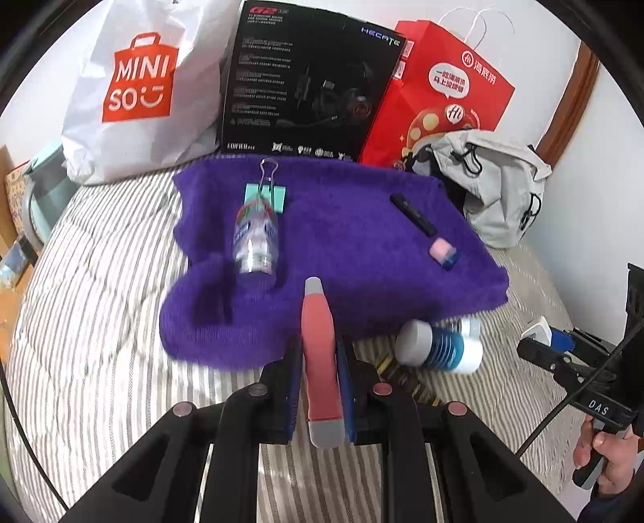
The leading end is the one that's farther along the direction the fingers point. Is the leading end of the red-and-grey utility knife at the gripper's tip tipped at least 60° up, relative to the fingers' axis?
No.

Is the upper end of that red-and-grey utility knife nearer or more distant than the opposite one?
More distant.

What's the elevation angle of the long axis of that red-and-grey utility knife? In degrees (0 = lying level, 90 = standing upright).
8°.

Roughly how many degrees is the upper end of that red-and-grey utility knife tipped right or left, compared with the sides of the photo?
Left by 6°.

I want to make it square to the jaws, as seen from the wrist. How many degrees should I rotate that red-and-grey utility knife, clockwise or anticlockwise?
Turn it clockwise by 8°.

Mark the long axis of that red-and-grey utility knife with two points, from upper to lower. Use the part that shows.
(312, 277) and (330, 448)

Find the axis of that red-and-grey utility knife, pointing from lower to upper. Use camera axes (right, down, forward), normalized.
x=-0.10, y=-0.85, z=0.51

